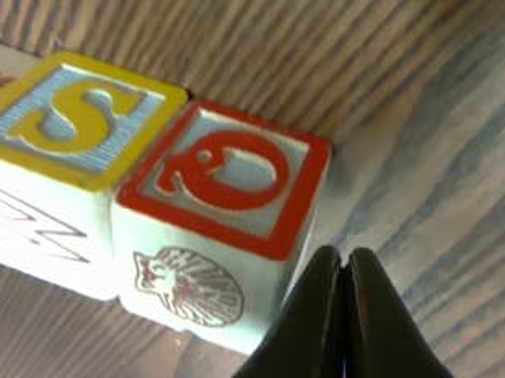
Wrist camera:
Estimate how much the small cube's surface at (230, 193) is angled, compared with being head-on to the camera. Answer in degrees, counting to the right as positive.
3
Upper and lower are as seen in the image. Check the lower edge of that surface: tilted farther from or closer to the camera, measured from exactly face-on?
closer
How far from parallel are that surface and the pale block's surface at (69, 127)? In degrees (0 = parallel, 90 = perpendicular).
1 degree
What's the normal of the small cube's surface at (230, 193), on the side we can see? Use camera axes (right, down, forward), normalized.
[0.08, -0.60, -0.79]
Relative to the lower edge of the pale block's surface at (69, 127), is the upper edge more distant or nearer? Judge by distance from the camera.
more distant
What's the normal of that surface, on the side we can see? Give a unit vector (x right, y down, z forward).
[0.07, -0.60, -0.80]
